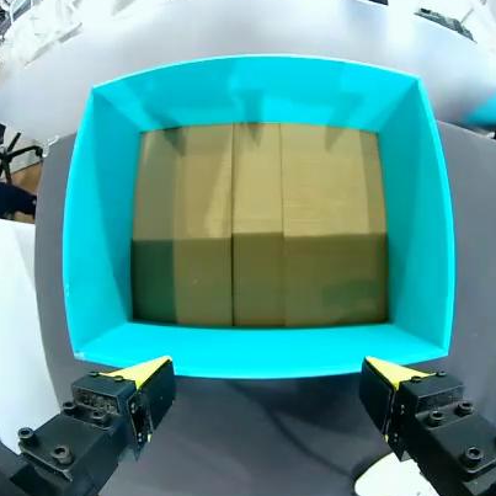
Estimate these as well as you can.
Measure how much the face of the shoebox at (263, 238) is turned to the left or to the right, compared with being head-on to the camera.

Left by 1 deg

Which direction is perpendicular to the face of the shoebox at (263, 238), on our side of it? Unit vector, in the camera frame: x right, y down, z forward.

x=-0.07, y=-0.06, z=-1.00

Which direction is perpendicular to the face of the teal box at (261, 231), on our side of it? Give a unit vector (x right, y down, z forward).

x=-0.07, y=-0.06, z=-1.00

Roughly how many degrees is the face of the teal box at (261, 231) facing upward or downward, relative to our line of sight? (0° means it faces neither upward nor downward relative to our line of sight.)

Up by 7 deg

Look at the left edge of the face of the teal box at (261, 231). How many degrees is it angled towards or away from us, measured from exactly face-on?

Away by 1 deg

